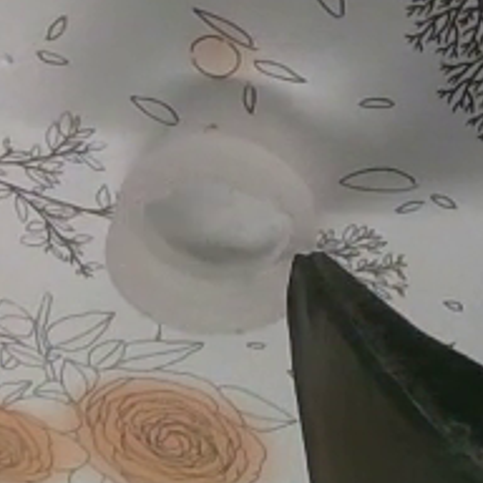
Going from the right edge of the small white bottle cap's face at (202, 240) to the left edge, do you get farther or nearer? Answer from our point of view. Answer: Farther
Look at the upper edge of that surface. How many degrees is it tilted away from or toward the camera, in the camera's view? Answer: 41° toward
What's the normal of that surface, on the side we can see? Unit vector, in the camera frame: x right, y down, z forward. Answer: (-0.18, 0.64, -0.74)
